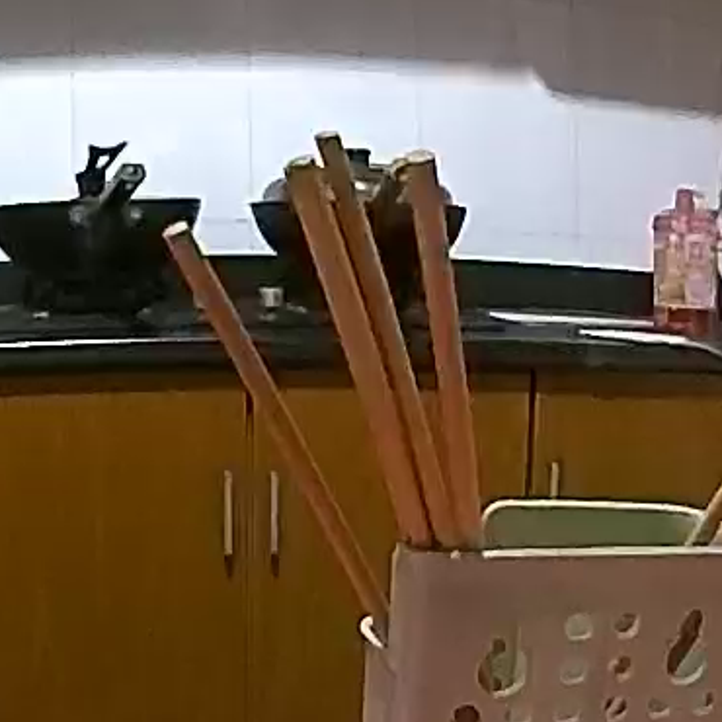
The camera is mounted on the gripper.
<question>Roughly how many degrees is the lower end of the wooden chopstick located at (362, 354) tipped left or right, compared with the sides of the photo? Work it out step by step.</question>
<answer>Ends: lower (423, 549); upper (296, 160)
Result: right by 18 deg</answer>
